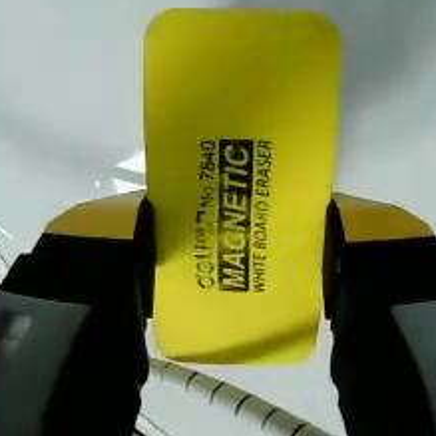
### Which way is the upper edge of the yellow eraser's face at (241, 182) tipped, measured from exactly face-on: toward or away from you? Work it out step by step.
Normal (right, down, forward): x=-0.07, y=0.39, z=-0.92
Result: Toward me.

